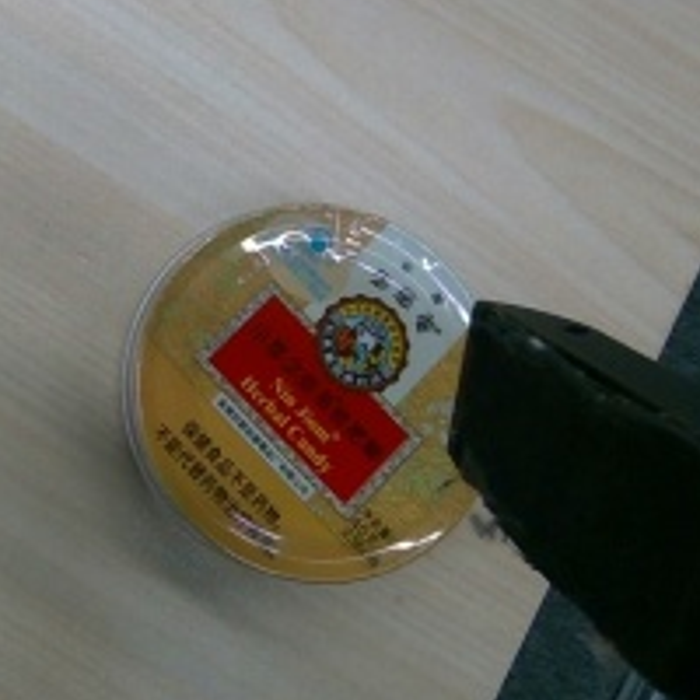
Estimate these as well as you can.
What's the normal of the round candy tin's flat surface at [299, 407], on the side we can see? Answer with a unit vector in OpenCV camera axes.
(0.43, -0.05, -0.90)
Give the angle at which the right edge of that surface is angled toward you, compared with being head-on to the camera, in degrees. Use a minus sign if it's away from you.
-22
